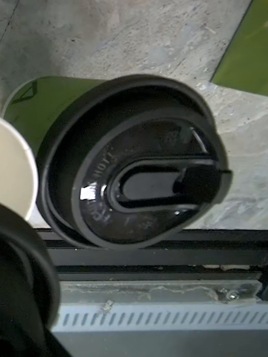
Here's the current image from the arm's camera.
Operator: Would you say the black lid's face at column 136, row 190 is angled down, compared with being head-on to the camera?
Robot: Yes.
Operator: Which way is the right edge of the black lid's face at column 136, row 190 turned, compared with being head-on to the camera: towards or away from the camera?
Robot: Away.
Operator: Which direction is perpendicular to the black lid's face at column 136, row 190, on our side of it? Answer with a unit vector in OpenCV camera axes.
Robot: x=0.56, y=0.42, z=-0.72
